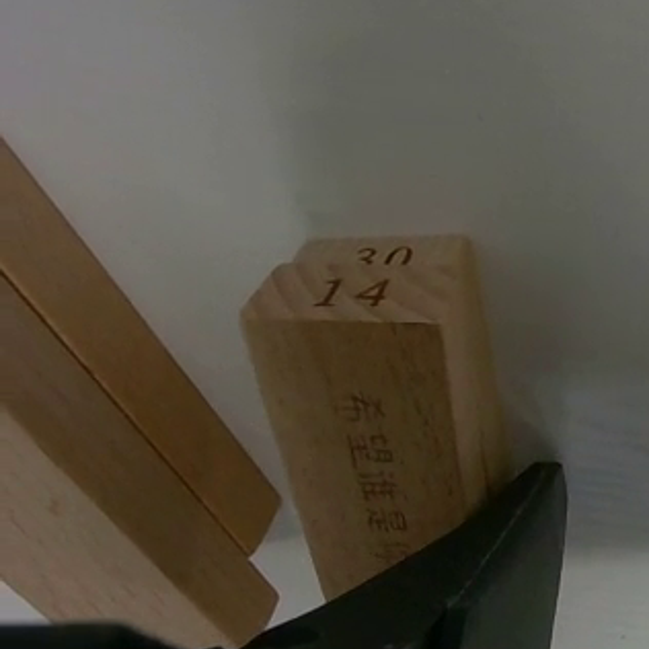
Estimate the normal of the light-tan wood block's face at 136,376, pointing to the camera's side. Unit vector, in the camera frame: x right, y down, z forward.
[0.81, -0.24, -0.53]
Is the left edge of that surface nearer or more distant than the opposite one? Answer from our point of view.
Nearer
